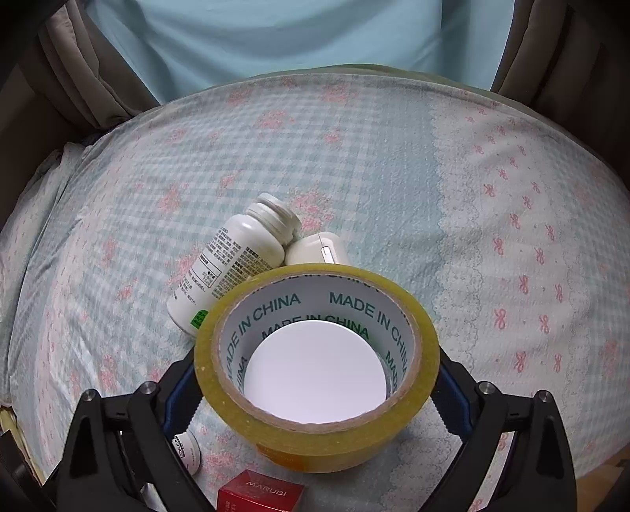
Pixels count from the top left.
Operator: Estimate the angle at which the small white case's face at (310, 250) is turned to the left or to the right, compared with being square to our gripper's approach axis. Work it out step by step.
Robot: Normal (right, down, forward): x=-0.18, y=-0.47, z=-0.86
Fingers: x=0.00, y=-0.20, z=0.98
Result: Left by 13 deg
